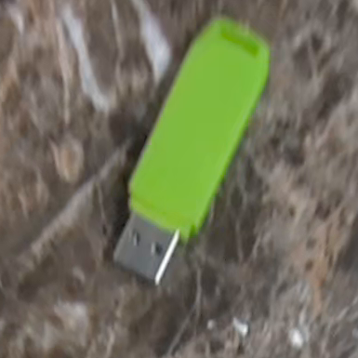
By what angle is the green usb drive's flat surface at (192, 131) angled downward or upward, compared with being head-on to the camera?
23° upward
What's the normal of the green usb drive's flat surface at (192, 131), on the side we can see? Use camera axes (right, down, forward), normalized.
[-0.01, -0.34, -0.94]
